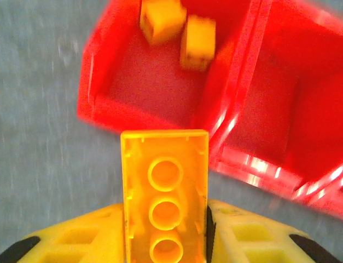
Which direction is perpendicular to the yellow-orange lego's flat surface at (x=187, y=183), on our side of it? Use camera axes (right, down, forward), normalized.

[0.02, 0.07, -1.00]

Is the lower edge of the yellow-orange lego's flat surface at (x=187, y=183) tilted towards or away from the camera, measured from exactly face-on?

away

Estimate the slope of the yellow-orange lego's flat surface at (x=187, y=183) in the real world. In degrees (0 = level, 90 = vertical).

18 degrees

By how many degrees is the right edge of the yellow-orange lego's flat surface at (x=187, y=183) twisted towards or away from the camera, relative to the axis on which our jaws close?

1 degree away

